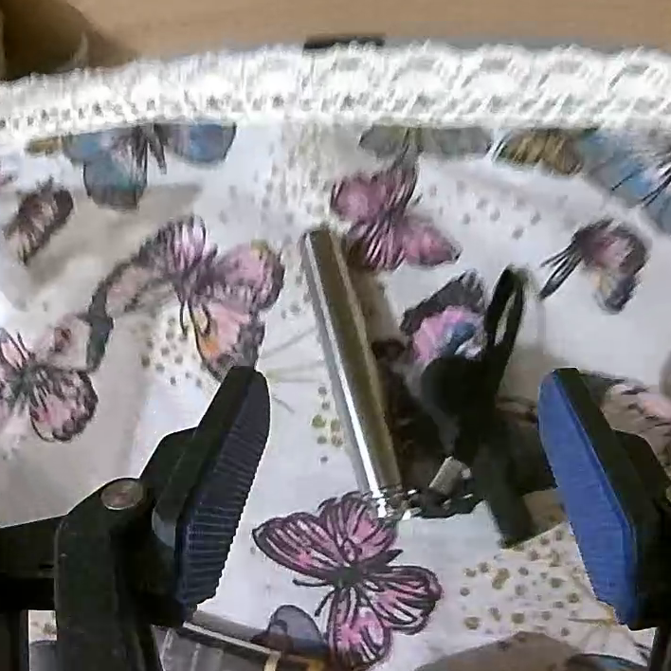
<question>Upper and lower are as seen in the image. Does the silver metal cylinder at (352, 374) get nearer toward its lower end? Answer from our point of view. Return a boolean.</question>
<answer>True</answer>
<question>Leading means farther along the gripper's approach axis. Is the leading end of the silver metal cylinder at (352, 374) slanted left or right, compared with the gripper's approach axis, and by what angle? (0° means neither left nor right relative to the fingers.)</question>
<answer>Left by 19°</answer>
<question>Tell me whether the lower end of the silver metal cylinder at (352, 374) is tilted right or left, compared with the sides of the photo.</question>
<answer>Right</answer>
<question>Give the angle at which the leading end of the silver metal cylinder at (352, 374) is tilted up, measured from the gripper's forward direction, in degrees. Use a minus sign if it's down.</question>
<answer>37</answer>
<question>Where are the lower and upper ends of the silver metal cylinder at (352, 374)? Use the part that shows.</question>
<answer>(393, 519) and (316, 228)</answer>
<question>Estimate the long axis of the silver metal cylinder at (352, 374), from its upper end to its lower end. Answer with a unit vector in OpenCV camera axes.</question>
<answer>[0.21, 0.85, -0.49]</answer>
